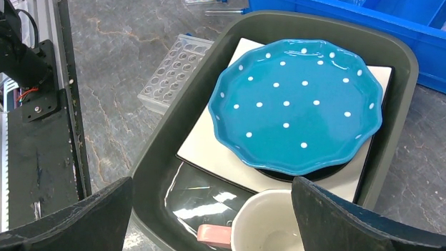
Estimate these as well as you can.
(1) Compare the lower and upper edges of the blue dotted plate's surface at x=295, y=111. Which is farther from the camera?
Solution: the upper edge
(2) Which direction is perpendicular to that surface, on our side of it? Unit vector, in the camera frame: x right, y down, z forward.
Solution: [-0.20, -0.55, -0.81]
